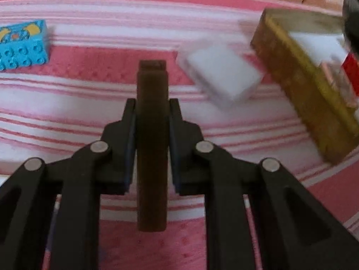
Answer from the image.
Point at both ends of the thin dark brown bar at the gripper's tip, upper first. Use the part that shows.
column 153, row 60 and column 151, row 232
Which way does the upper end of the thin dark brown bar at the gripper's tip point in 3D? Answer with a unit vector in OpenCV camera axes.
(0.00, -1.00, -0.07)
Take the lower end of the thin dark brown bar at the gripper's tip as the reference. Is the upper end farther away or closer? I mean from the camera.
closer
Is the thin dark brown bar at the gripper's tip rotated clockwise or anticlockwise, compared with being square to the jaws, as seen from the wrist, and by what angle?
clockwise by 1 deg
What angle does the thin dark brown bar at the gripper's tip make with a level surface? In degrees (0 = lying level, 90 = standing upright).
33 deg
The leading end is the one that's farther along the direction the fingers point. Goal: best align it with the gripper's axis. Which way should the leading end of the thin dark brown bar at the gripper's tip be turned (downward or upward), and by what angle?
turn it down by 57 deg
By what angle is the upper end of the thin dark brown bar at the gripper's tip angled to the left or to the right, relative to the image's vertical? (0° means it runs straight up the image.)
right by 1 deg
